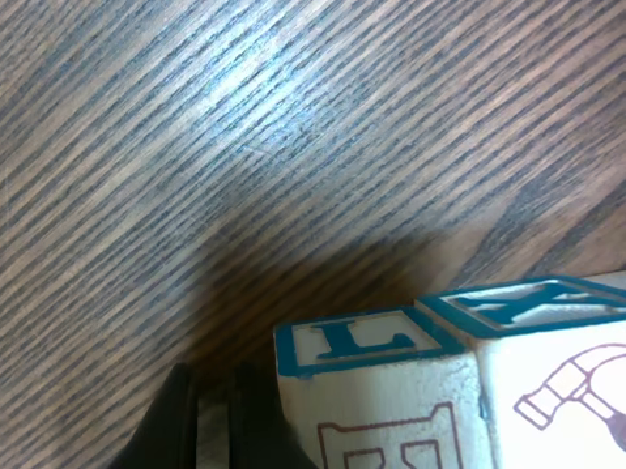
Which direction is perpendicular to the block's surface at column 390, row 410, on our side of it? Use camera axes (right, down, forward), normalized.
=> [0.10, 0.00, -1.00]
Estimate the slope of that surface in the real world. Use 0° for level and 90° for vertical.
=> 4 degrees
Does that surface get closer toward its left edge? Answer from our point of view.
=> Yes
